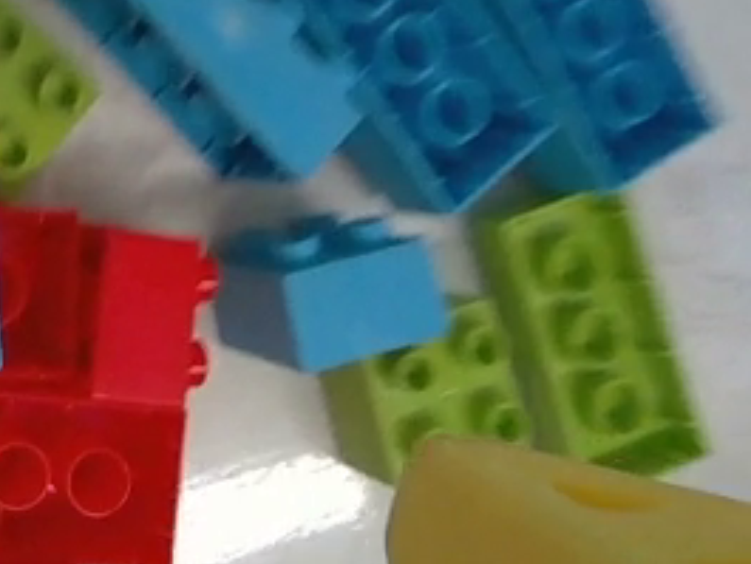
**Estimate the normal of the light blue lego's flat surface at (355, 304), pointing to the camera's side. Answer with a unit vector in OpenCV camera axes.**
(0.57, 0.09, -0.82)

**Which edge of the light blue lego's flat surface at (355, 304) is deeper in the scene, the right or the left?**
The right edge

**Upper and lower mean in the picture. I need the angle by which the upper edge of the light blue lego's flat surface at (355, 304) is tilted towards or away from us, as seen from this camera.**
7 degrees towards us

